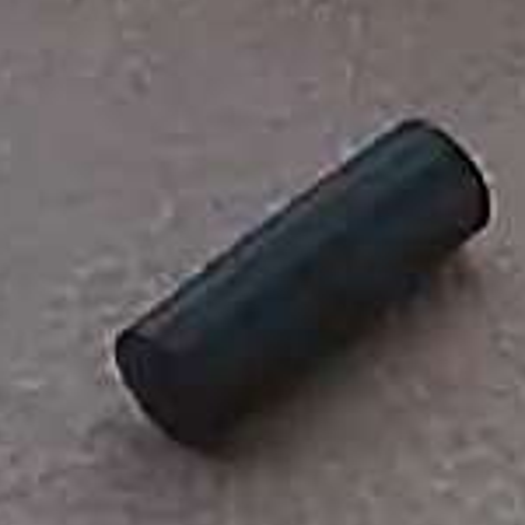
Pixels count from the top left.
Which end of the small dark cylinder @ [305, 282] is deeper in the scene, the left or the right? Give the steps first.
Ends: right [470, 158]; left [139, 408]
Axis, left to right (right, down, forward): x=0.70, y=-0.53, z=0.48
Result: Right
